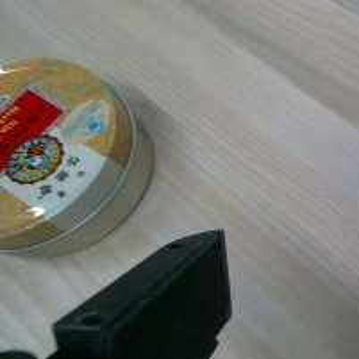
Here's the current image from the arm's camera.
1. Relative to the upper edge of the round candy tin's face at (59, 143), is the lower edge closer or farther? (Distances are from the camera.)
Closer.
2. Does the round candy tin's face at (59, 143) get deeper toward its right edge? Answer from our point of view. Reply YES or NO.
NO
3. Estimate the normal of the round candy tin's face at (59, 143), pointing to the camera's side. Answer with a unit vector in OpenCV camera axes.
[-0.42, -0.42, -0.81]
